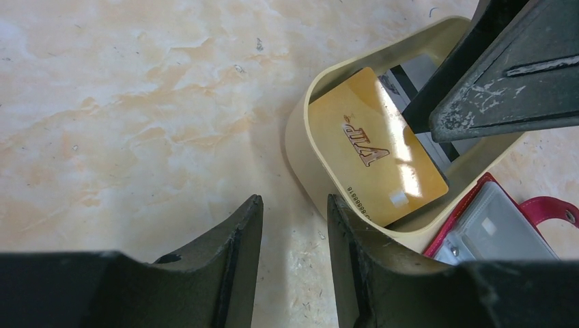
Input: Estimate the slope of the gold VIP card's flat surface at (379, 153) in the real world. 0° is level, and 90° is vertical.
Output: 34°.
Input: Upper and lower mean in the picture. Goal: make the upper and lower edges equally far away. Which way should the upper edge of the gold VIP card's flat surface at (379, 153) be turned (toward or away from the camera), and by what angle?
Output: Turn it toward the camera by 2°.
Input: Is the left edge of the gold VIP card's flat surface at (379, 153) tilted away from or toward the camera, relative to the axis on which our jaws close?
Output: Away.
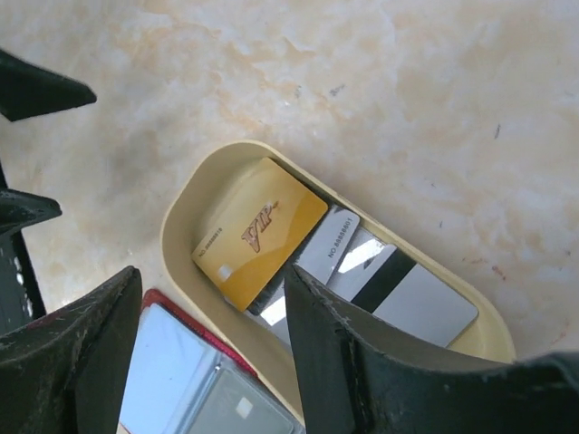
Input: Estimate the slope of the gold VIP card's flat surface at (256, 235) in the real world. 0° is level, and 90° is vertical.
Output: 1°.
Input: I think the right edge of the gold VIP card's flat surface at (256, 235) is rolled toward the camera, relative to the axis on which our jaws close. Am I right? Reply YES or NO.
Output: YES
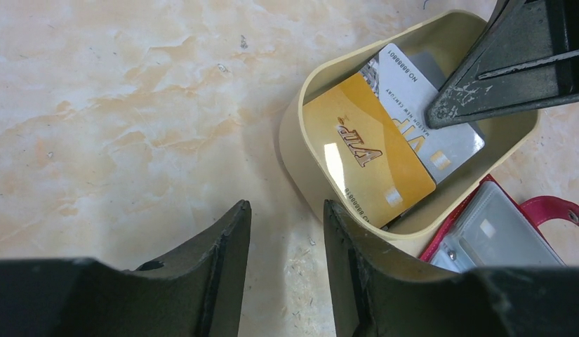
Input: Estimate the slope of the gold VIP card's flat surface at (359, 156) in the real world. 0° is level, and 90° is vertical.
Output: 1°.
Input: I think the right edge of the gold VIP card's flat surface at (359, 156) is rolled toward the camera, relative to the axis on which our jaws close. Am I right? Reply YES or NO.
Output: NO
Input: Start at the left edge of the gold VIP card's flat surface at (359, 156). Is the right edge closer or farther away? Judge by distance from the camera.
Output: Farther away.
